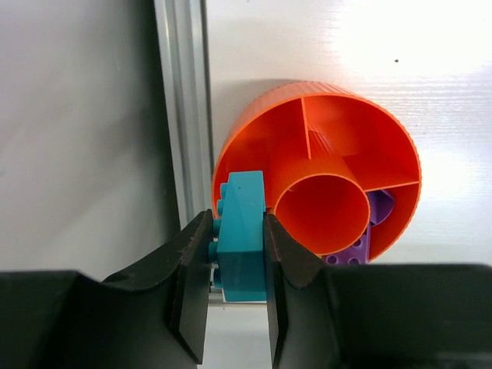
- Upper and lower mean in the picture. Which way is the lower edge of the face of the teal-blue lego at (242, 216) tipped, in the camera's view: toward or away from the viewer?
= toward
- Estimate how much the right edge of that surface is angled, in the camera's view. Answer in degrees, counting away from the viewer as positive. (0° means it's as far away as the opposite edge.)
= -6
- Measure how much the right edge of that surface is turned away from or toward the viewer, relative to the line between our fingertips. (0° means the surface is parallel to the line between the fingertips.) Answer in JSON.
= {"direction": "toward", "degrees": 3}
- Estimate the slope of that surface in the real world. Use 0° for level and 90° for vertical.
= 83°
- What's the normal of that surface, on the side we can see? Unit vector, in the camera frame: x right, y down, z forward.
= x=-0.06, y=-0.85, z=-0.52
